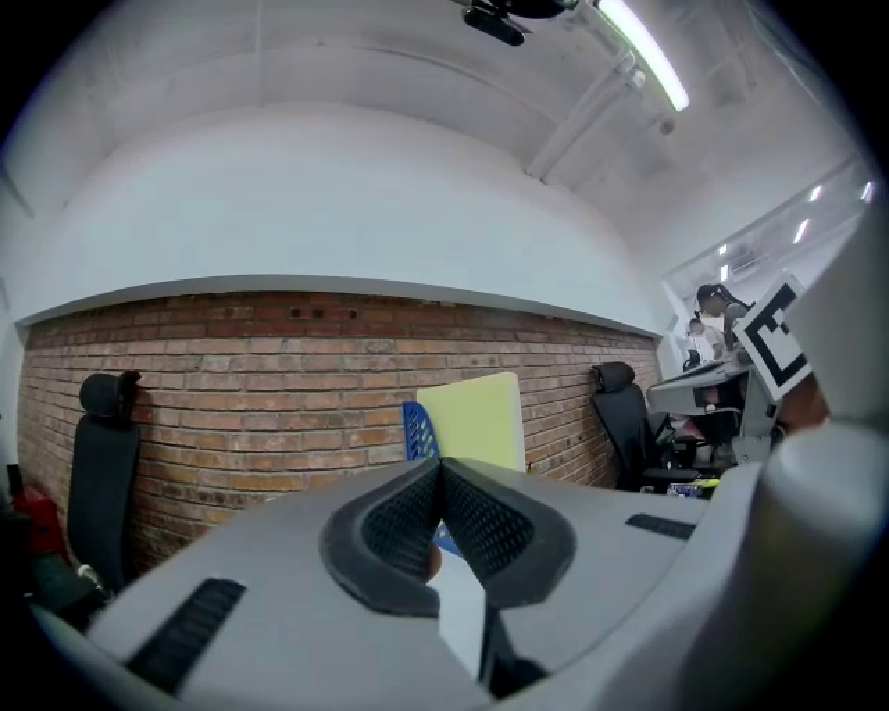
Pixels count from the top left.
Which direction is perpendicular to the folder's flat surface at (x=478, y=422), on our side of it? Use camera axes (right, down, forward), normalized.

(-0.78, -0.14, -0.61)

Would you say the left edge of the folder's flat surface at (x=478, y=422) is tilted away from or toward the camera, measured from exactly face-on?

away

